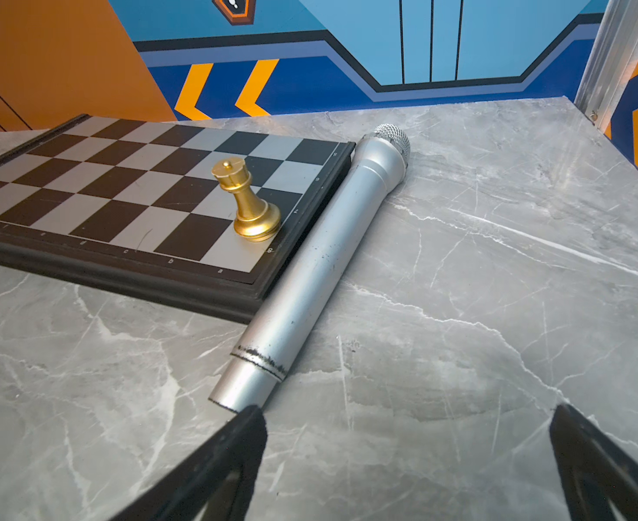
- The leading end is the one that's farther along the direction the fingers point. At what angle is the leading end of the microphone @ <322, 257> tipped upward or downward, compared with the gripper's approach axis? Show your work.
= Ends: upper <399, 128>; lower <230, 410>
Axis, lower to upper (right, down, forward): x=0.47, y=-0.78, z=0.42
Fingers: x=0.25, y=-0.47, z=0.85
Result: 27° up.
